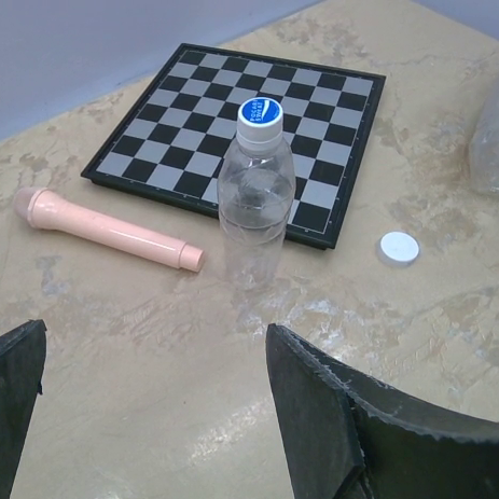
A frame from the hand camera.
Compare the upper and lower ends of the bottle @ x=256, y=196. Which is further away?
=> lower
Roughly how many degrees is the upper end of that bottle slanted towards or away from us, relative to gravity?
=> away by 4°
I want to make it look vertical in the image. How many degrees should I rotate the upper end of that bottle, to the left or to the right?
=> turn it left by 4°
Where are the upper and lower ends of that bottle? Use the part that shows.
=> x=262, y=97 and x=249, y=288
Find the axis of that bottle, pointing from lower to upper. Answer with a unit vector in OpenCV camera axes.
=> x=0.04, y=-0.63, z=-0.77
